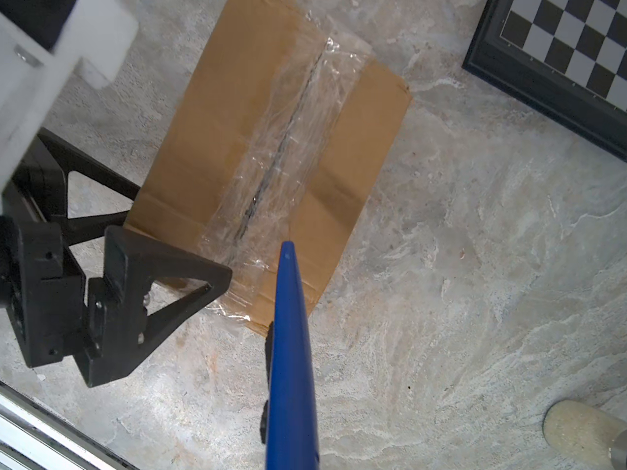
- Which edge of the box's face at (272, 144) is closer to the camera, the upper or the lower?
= the lower edge
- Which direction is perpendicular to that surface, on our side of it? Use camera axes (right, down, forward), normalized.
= [0.19, -0.17, -0.97]
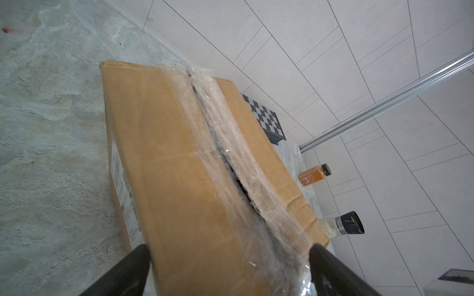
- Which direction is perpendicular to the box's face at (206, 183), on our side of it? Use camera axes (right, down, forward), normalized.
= [0.50, -0.50, -0.70]
